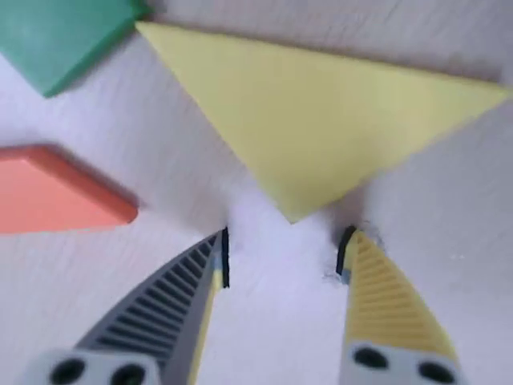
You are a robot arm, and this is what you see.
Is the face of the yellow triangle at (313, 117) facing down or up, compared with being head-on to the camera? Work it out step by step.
Normal (right, down, forward): x=-0.02, y=0.46, z=-0.89
Result: down
